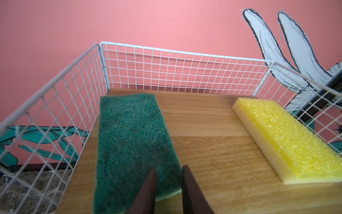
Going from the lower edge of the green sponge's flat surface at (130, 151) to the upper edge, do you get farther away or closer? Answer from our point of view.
farther away
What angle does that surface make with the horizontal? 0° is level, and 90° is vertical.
4°
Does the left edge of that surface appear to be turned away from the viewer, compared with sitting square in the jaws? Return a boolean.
false
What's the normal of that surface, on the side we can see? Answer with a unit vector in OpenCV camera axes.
(0.21, -0.71, -0.67)
